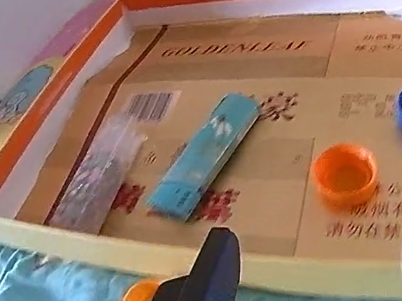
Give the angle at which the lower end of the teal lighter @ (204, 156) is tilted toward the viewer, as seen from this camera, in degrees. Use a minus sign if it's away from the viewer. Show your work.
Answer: Ends: lower (160, 219); upper (250, 94)
Axis, upper to lower (right, down, forward): x=-0.55, y=0.73, z=-0.40
Result: 24
